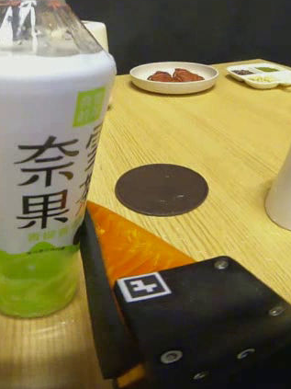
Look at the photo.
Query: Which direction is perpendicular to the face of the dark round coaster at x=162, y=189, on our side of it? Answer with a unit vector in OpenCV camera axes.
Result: [0.04, -0.70, -0.71]
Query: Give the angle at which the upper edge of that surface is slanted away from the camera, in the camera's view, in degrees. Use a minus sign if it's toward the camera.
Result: 46
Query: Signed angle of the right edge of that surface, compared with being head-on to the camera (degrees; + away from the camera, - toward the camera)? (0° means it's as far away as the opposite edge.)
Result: 6
